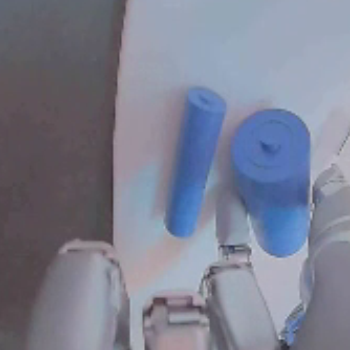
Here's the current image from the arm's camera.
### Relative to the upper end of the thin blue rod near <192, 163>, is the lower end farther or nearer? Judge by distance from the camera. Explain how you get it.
Ends: lower <178, 237>; upper <210, 90>
Axis, upper to lower (right, down, forward): [-0.17, 0.79, 0.59]
Result: farther

